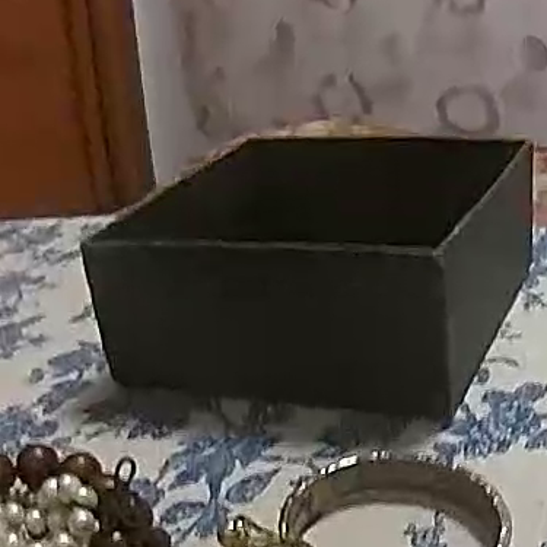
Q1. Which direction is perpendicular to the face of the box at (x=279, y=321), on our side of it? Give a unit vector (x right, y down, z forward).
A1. x=-0.43, y=0.41, z=-0.81

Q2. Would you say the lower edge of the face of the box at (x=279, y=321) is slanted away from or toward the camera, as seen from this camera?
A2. away from the camera

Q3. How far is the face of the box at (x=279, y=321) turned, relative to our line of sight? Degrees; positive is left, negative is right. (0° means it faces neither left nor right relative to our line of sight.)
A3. 28

